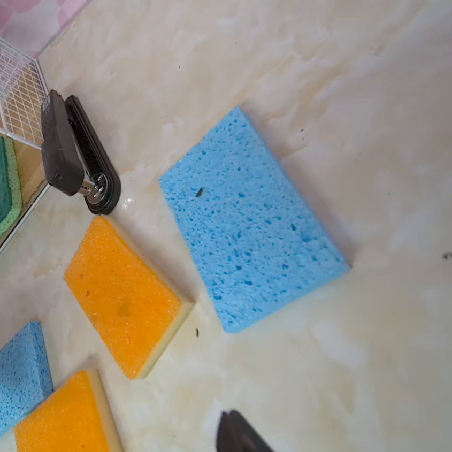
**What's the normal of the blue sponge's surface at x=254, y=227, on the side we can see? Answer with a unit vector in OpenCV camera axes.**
(-0.47, -0.21, -0.86)

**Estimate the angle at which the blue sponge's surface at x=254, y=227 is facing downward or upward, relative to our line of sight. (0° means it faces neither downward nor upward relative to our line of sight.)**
upward by 13 deg

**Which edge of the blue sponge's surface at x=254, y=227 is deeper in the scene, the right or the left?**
the left edge

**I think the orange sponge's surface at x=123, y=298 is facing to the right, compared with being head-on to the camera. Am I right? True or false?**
false

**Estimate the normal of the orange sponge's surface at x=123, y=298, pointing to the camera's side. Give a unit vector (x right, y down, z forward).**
(-0.46, -0.20, -0.87)

